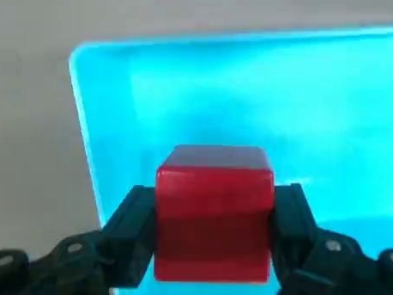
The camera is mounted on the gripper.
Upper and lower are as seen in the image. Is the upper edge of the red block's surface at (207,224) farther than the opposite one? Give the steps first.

Normal (right, down, forward): (-0.13, 0.30, -0.94)
Result: no

